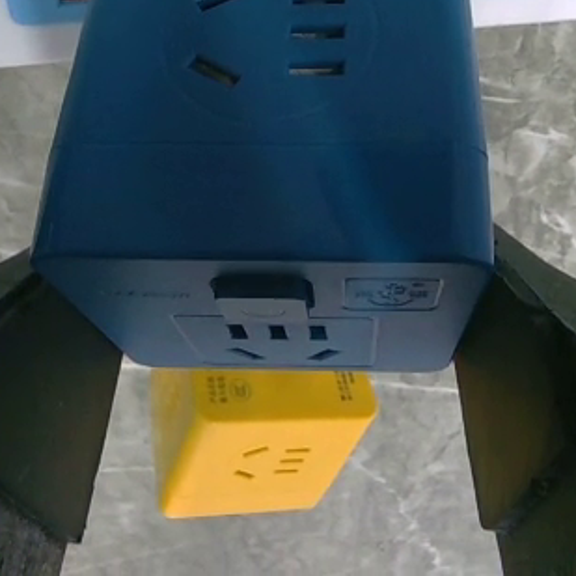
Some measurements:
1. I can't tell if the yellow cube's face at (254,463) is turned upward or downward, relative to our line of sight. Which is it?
downward
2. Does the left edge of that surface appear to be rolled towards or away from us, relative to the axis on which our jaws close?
towards us
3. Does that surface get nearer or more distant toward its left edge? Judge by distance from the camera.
nearer
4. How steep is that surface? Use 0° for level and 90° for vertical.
0 degrees
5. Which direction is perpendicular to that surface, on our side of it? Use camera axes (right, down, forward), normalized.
[0.19, 0.76, -0.62]
